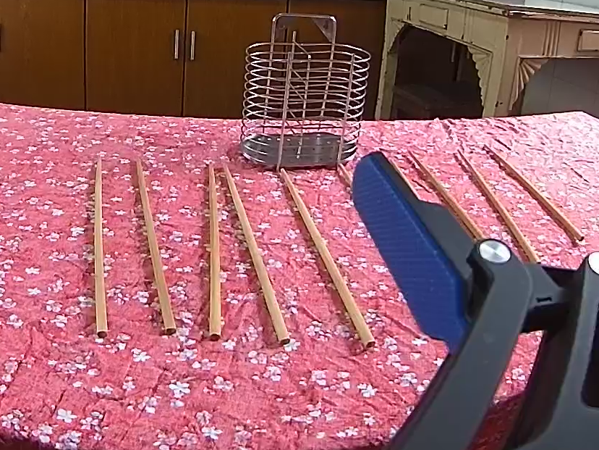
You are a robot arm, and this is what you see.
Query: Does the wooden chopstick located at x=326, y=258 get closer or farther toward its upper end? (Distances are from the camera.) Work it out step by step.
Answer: Ends: upper x=281, y=169; lower x=369, y=346
Axis, lower to upper (right, down, forward): (-0.27, -0.56, 0.79)
Result: farther
